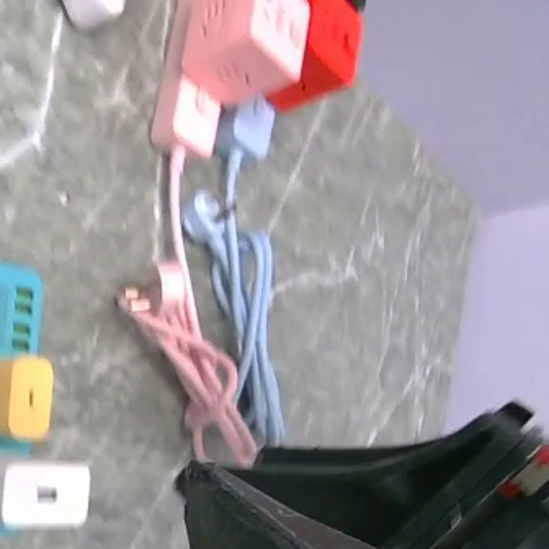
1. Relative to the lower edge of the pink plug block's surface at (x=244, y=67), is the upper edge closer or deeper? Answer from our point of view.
closer
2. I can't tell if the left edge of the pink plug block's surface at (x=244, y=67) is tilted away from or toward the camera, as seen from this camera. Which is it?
away
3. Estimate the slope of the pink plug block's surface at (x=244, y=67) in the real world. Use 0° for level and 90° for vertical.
89°
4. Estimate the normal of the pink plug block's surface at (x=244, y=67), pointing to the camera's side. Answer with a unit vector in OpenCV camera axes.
[-0.13, 0.91, -0.39]
